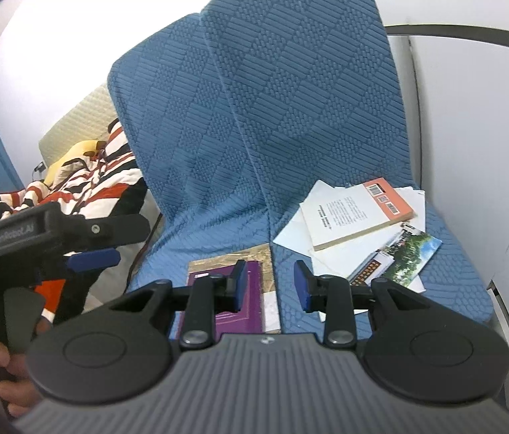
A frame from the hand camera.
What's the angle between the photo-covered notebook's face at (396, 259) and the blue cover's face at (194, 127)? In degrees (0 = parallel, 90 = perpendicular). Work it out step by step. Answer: Normal (right, down, forward): x=-0.37, y=-0.74, z=-0.55
Other normal: x=-0.26, y=0.57, z=-0.78
Result: 84°
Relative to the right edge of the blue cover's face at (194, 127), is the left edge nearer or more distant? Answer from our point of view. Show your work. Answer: Normal (right, down, forward): x=-0.26, y=0.57, z=-0.78
Result: More distant
